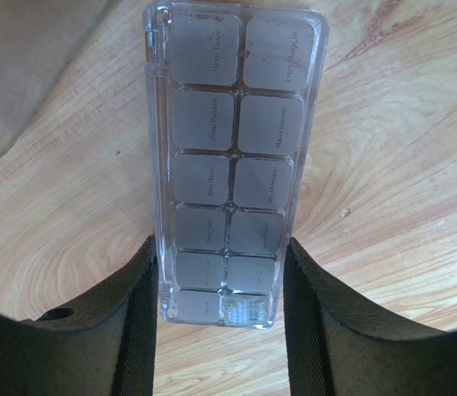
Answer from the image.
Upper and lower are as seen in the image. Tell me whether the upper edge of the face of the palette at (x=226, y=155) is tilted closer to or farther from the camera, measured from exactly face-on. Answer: closer
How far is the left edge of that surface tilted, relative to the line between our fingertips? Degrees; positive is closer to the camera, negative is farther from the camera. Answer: 1
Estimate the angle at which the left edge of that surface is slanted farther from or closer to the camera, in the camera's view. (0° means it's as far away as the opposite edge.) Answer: 0°
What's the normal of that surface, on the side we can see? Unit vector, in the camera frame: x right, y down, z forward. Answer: [0.01, 0.49, -0.87]
